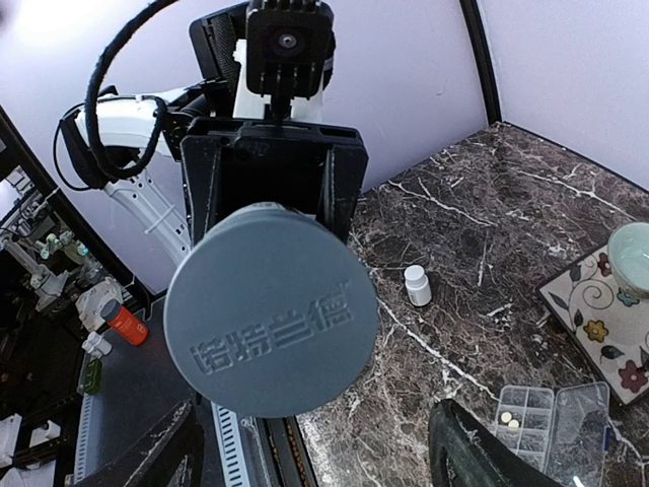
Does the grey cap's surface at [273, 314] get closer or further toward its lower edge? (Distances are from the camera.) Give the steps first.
Normal (right, down, forward): x=0.19, y=0.13, z=-0.97
Result: further
